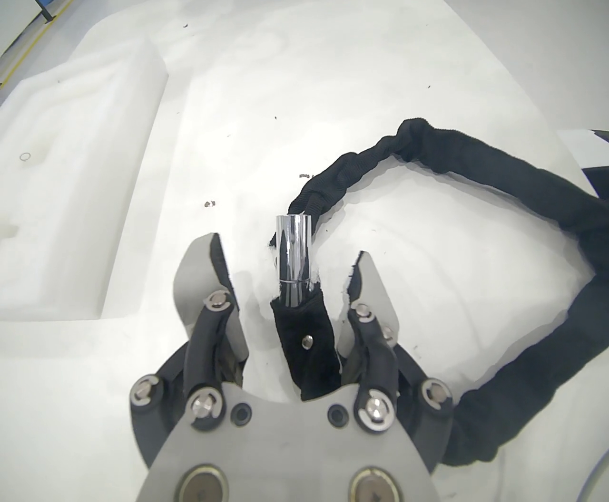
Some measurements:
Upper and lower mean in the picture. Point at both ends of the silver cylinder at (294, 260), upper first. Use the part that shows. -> (292, 214) and (296, 306)
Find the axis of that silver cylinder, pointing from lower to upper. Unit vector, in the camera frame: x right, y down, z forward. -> (-0.03, -1.00, -0.02)
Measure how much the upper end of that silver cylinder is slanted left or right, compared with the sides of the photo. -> left by 2°
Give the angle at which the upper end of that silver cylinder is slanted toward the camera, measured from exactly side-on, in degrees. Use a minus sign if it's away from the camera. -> 4
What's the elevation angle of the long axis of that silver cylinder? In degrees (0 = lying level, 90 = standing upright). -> 24°
